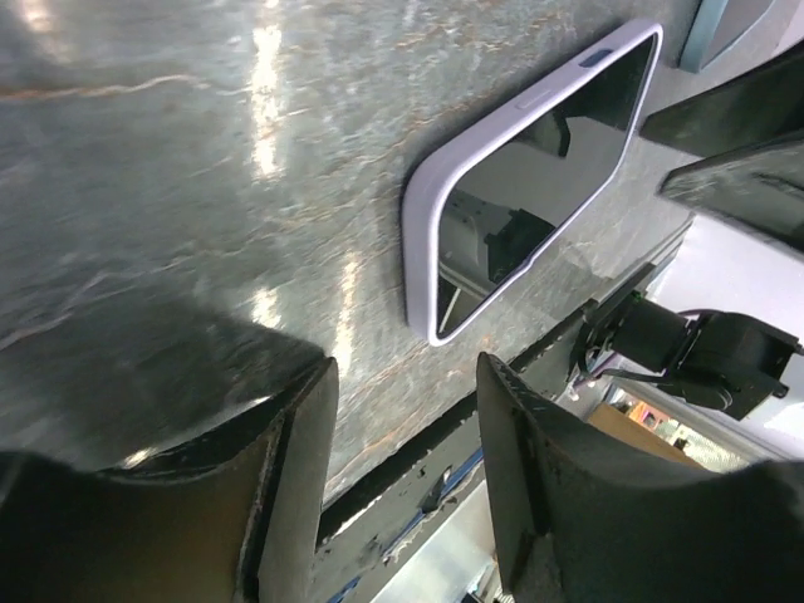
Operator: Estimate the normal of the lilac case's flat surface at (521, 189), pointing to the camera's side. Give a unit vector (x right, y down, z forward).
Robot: [0.74, 0.47, -0.48]
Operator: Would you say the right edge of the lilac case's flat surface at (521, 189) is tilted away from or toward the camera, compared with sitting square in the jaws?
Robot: away
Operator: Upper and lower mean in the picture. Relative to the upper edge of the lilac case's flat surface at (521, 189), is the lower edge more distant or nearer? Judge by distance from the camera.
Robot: more distant
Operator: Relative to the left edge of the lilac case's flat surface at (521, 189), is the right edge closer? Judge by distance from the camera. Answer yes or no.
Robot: no
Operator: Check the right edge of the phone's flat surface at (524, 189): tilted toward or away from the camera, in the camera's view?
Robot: away
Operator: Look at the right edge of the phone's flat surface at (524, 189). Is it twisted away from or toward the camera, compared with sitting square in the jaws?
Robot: away
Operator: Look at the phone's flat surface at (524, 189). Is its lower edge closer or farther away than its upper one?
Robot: farther away
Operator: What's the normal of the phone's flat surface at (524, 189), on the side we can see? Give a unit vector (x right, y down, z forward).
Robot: [0.74, 0.47, -0.48]
